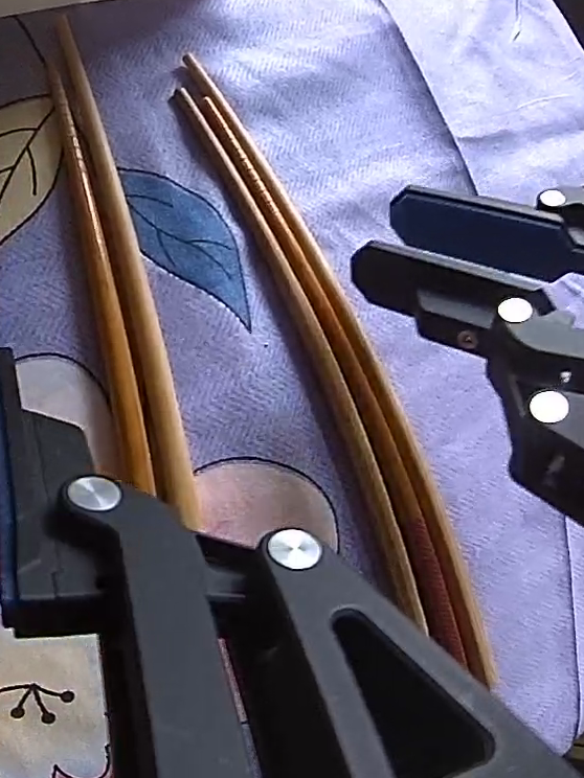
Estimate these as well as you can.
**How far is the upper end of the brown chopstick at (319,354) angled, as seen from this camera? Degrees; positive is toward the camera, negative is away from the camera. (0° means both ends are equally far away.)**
3

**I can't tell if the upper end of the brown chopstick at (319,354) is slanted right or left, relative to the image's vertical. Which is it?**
left

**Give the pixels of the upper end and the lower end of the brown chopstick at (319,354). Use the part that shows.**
(181,87) and (418,632)

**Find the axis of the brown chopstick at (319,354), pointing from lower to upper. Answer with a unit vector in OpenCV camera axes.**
[-0.42, -0.91, -0.06]

